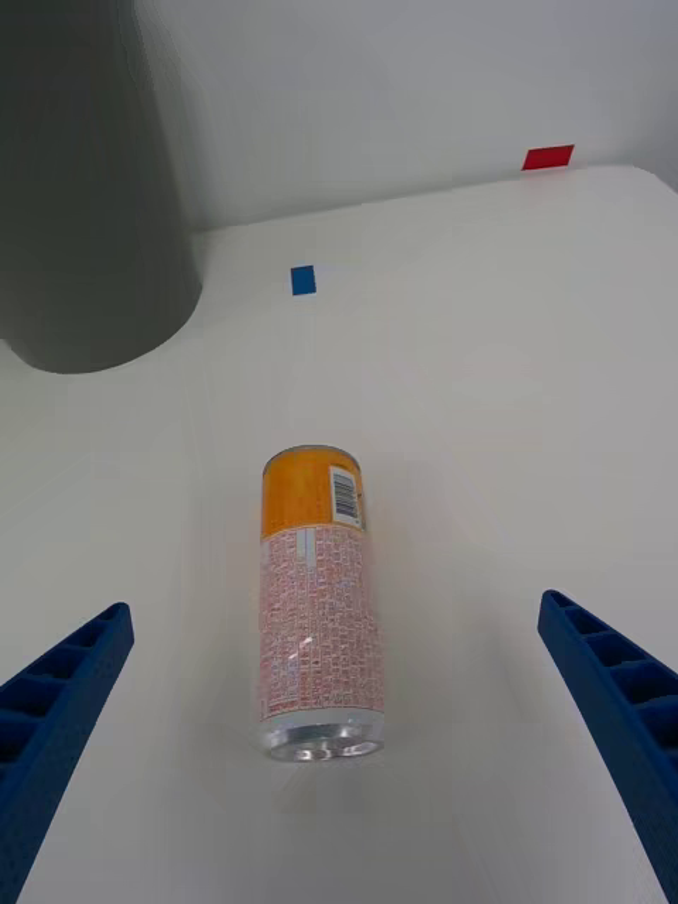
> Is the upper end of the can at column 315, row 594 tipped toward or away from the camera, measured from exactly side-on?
Away.
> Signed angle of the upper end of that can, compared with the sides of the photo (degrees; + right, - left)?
-2
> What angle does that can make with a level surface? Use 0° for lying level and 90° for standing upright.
1 deg.
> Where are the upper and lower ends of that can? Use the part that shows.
column 311, row 445 and column 321, row 760
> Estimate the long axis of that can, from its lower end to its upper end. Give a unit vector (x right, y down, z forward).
[-0.05, -0.80, 0.60]
